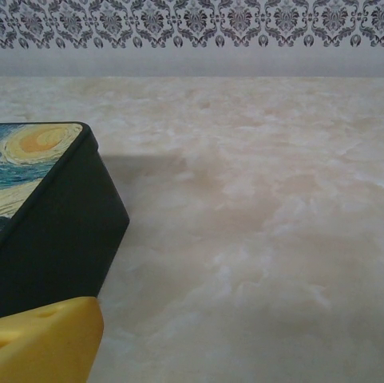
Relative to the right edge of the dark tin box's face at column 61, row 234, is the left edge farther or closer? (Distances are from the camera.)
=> Closer
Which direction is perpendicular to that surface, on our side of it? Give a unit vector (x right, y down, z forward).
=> x=0.97, y=0.01, z=-0.24
